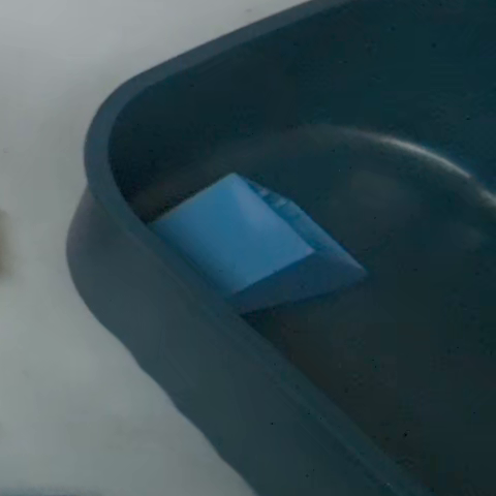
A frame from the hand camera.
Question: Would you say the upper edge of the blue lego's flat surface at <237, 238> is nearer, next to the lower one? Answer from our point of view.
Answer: no

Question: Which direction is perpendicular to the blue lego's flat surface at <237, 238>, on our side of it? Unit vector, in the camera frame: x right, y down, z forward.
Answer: [-0.21, -0.15, -0.97]

